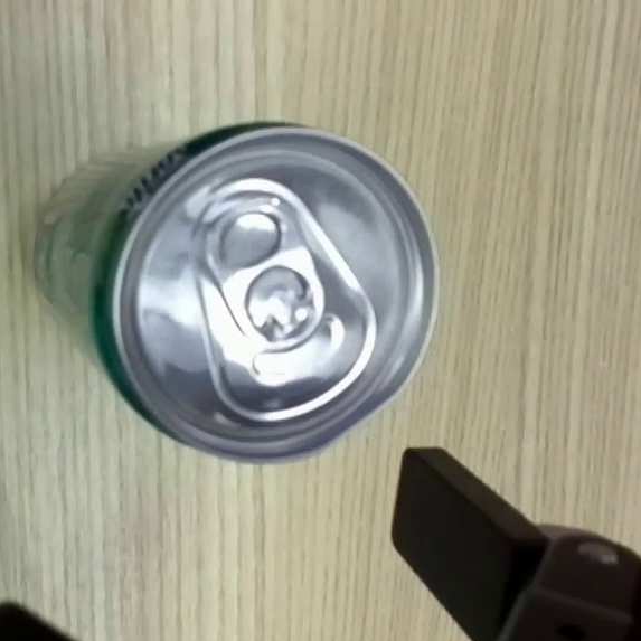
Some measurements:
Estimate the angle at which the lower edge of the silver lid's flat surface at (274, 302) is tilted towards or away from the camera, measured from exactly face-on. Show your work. Normal (right, down, forward): x=0.43, y=0.10, z=-0.90
Result: 5° away.
